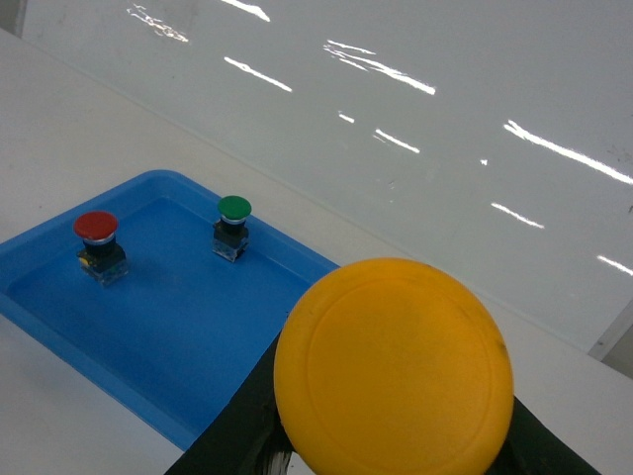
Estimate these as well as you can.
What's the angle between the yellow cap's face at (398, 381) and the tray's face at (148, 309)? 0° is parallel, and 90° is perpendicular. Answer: 29 degrees.
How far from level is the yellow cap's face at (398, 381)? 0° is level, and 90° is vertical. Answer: 30 degrees.
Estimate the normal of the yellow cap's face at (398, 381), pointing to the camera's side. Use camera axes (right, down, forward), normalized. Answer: x=-0.02, y=-0.39, z=-0.92
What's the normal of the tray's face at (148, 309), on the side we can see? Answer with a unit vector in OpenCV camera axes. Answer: x=0.24, y=-0.72, z=-0.65
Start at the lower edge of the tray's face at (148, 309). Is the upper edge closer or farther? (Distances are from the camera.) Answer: Farther.
